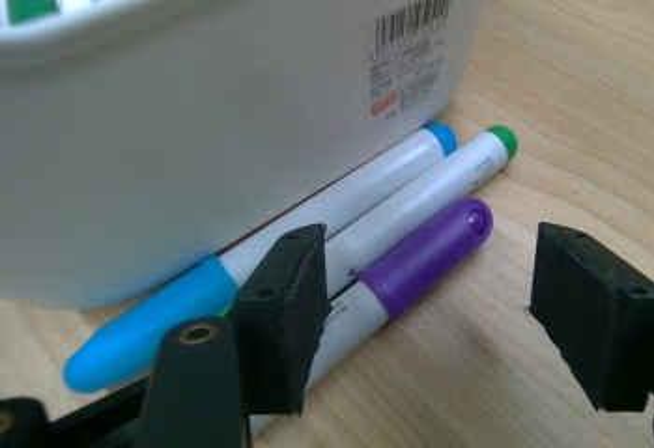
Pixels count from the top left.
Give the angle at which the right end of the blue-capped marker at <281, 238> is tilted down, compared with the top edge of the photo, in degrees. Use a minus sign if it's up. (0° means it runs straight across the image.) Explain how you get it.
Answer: Ends: right <451, 131>; left <61, 377>
Result: -32
